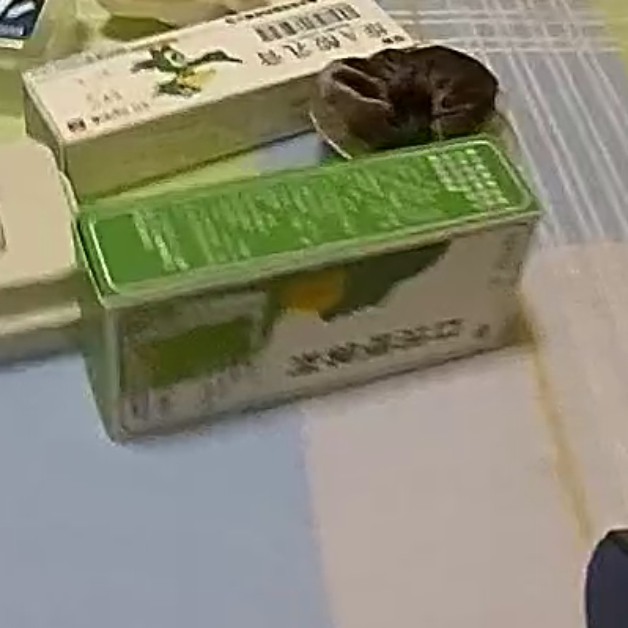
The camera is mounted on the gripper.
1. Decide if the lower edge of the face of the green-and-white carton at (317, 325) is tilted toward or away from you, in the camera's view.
away from me
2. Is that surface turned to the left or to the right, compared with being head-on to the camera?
to the right
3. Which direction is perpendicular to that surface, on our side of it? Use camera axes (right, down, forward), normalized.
[0.36, 0.70, -0.62]
